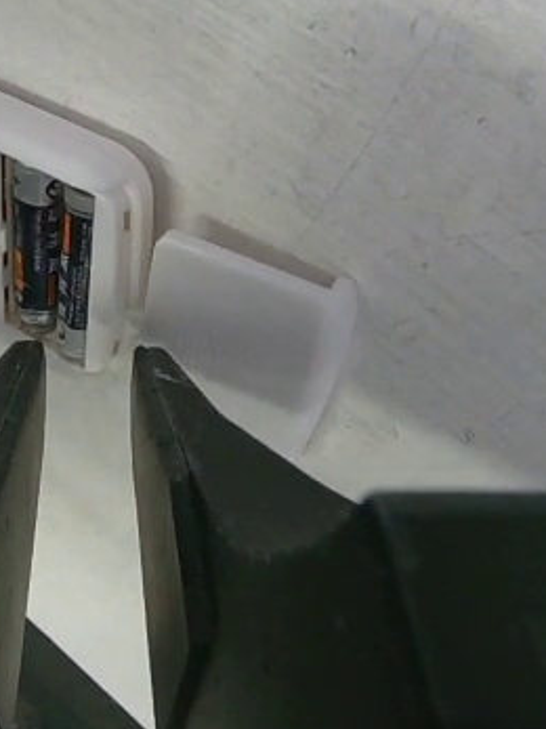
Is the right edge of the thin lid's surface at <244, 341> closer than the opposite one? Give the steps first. Normal (right, down, forward): (-0.42, 0.58, -0.69)
Result: yes
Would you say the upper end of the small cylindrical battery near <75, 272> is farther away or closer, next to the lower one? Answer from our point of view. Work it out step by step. Ends: upper <79, 186>; lower <71, 357>
Axis, lower to upper (right, down, forward): (0.19, -0.69, -0.70)
Result: closer
